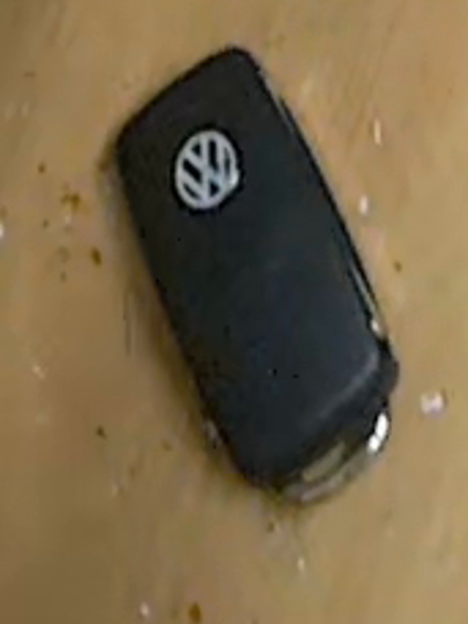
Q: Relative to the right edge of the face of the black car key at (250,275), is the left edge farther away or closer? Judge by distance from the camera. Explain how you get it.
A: Normal (right, down, forward): x=-0.32, y=-0.19, z=-0.93
Result: farther away
